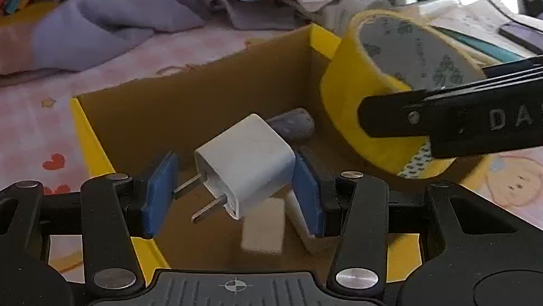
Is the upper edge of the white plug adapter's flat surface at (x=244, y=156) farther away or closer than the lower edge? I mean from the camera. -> Farther away.
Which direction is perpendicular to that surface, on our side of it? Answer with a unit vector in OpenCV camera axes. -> x=0.04, y=-0.58, z=-0.81
